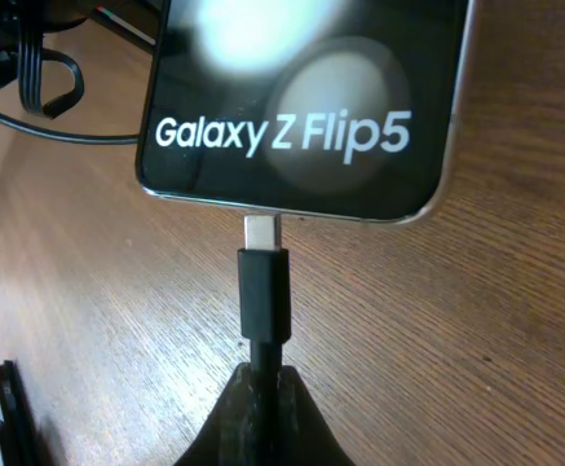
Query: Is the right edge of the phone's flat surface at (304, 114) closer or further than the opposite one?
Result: closer
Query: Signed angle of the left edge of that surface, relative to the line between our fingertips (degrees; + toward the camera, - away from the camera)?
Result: -24
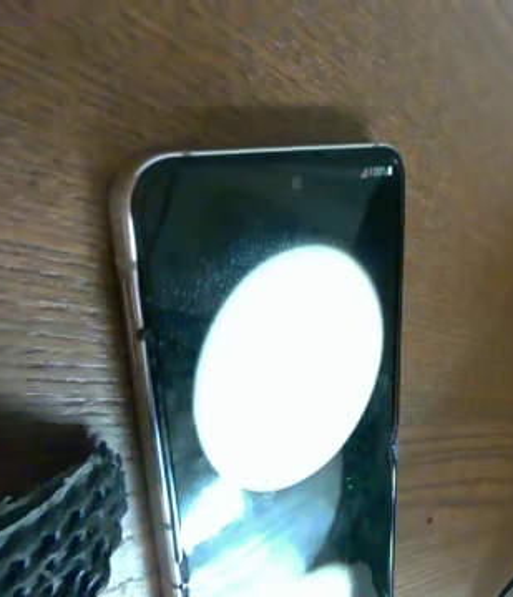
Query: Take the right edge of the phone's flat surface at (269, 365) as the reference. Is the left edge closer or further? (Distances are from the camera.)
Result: closer
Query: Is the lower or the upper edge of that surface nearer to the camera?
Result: upper
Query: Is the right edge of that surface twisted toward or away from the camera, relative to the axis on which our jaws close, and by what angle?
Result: 45 deg away
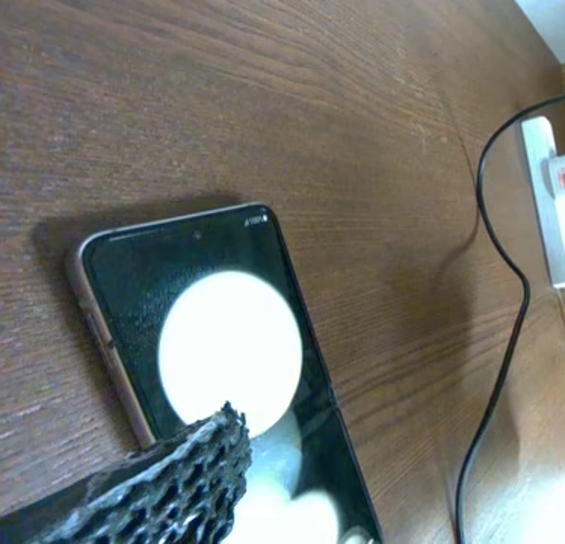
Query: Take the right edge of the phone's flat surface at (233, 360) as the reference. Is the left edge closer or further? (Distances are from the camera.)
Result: closer
